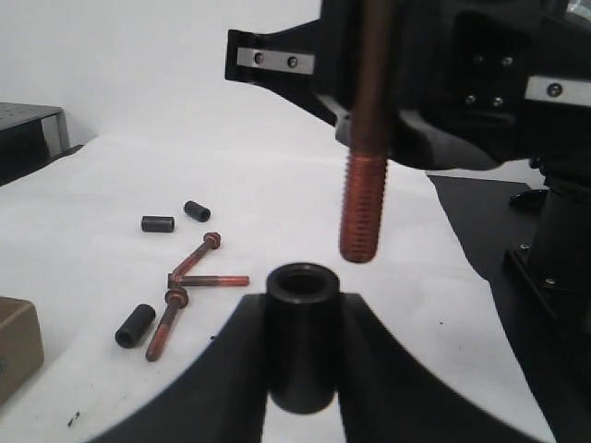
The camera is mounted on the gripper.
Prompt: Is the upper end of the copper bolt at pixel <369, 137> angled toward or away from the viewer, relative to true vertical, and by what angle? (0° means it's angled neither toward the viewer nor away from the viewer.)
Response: 5° toward.

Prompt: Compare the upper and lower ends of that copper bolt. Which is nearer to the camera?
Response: Upper.

